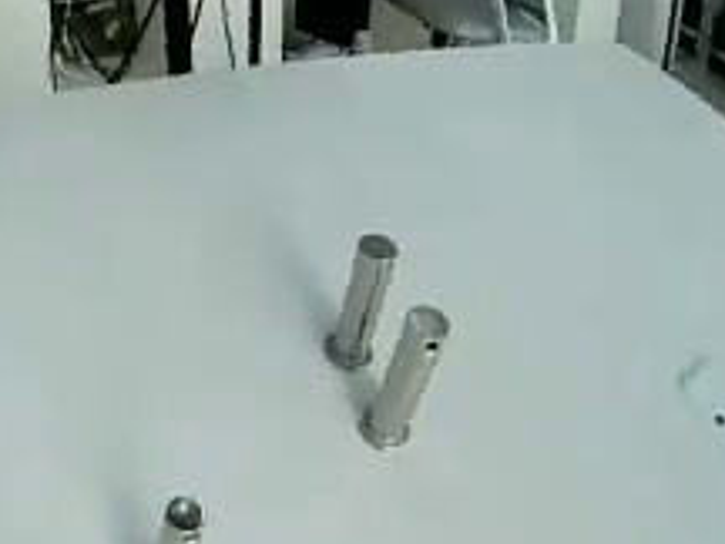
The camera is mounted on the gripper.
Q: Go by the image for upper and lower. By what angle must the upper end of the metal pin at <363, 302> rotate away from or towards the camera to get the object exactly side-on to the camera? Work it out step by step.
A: Ends: upper <381, 235>; lower <341, 367>
Axis, lower to upper (right, down, forward): [0.24, -0.79, -0.56]
Result: Turn it 36° away from the camera
